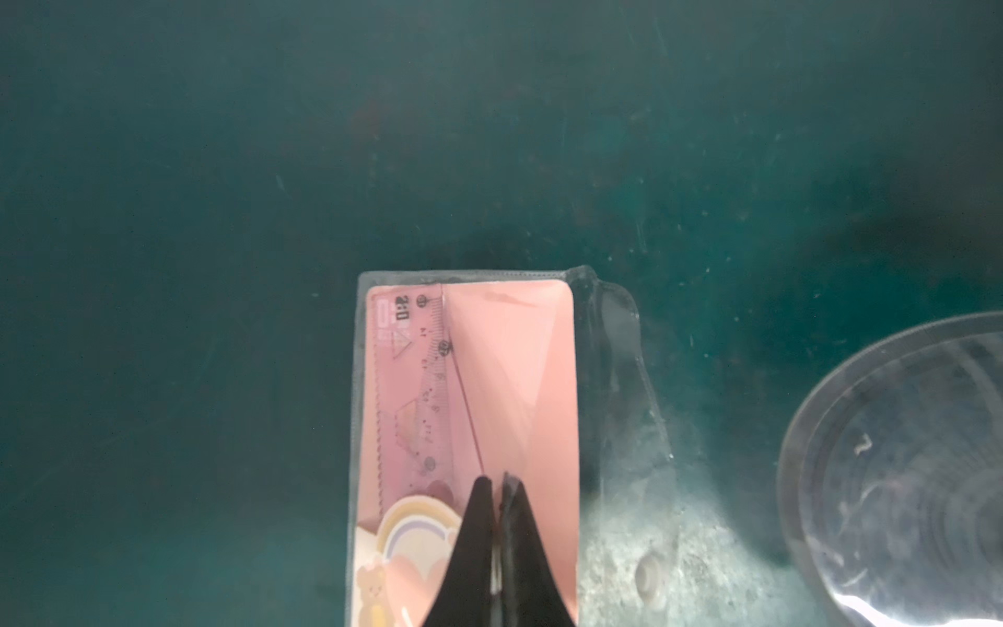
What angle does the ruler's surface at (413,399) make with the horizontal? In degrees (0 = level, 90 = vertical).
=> 9 degrees
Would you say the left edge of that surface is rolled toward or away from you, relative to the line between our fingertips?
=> Away
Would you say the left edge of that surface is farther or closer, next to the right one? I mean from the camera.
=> Farther
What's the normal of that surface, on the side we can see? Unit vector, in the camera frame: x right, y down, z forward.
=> [-0.16, -0.17, -0.97]
